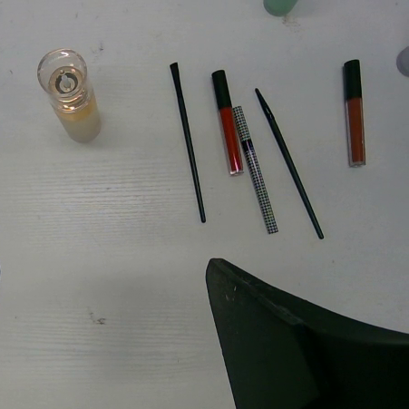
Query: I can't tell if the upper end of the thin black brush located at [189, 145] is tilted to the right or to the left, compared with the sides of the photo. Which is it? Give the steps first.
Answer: Ends: upper [173, 63]; lower [204, 222]
Result: Left
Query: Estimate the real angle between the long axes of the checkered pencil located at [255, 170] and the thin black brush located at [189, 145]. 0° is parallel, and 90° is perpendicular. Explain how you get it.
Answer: Ends: lower [273, 233]; upper [236, 106]
Axis, upper to lower (right, down, forward): (0.27, 0.96, -0.03)
Other ends: upper [173, 63]; lower [204, 222]
Other axis, lower to upper: (-0.19, -0.98, 0.06)
Result: 5 deg
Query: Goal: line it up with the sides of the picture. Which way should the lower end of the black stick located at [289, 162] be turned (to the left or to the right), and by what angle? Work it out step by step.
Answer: Ends: lower [322, 239]; upper [257, 87]
Result: Turn it left by 23 deg
